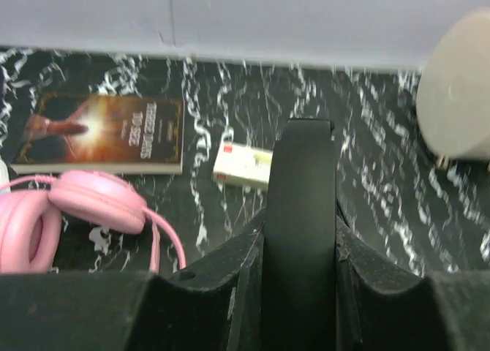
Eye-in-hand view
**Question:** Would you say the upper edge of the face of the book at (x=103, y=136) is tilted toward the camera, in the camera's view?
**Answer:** no

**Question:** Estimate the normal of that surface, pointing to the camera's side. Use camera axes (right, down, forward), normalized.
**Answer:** (0.10, -0.57, -0.82)

